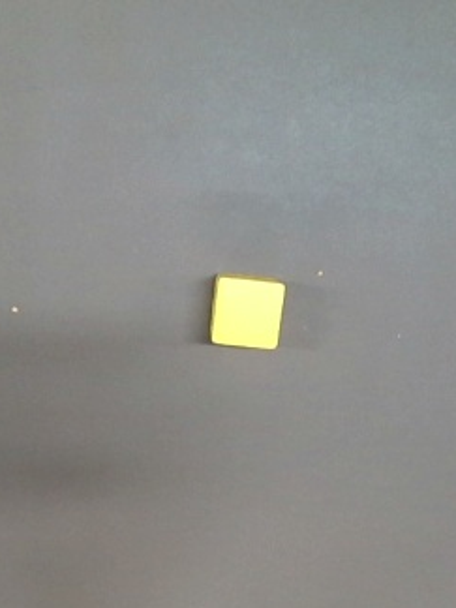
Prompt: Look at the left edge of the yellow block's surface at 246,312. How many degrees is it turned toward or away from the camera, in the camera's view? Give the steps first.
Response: Normal (right, down, forward): [0.02, 0.09, -1.00]
Result: 3° toward

